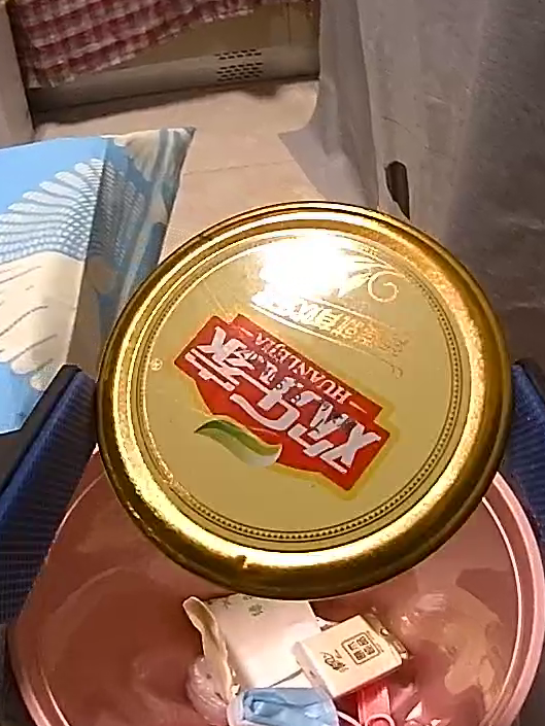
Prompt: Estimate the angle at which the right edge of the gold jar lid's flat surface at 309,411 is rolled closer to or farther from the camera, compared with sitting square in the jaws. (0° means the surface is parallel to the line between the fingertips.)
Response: Closer to the camera by 8 degrees

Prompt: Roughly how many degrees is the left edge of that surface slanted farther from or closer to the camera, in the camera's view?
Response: Farther from the camera by 7 degrees

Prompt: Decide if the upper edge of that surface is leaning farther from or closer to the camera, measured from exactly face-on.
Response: Farther from the camera

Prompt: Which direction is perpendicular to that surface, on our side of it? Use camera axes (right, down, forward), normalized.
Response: (-0.16, -0.35, -0.92)

